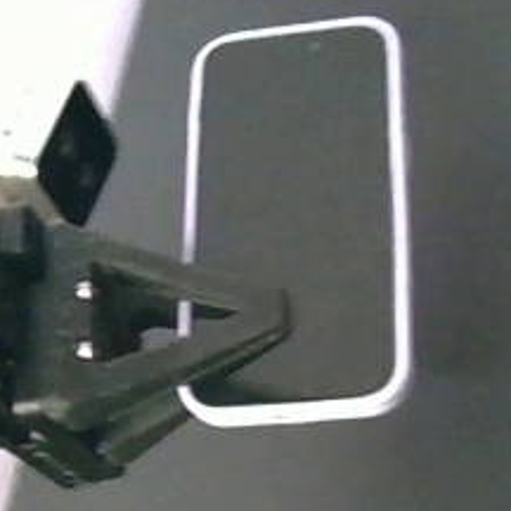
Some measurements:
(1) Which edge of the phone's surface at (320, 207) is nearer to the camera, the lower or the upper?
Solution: lower
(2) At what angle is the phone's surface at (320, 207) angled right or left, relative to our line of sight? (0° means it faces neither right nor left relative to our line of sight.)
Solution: 21° left
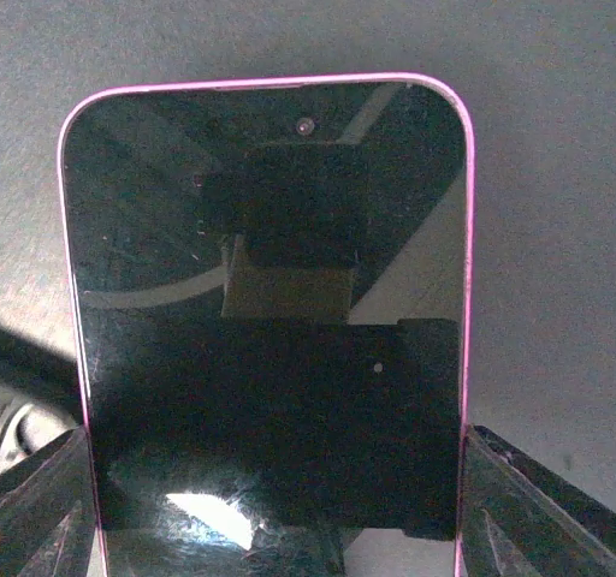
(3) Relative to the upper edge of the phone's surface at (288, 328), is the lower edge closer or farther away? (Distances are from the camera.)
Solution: farther away
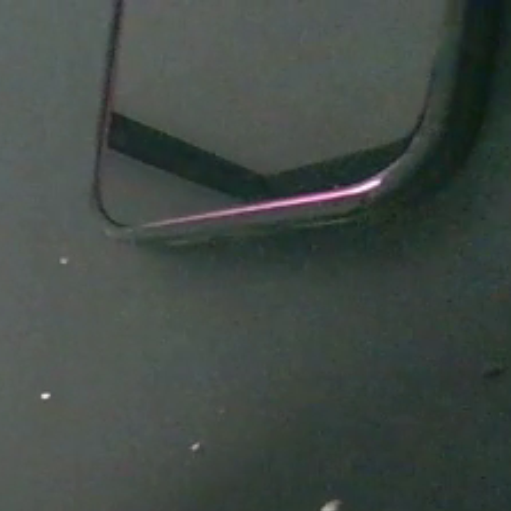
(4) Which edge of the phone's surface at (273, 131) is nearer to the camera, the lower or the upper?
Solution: lower
